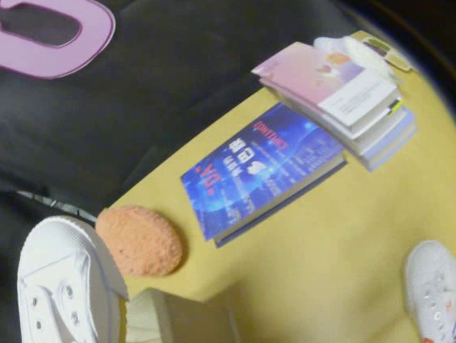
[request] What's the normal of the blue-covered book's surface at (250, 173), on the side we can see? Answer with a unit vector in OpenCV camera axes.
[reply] [-0.51, -0.53, -0.68]
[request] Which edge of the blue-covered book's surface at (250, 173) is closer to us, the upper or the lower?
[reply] the lower edge
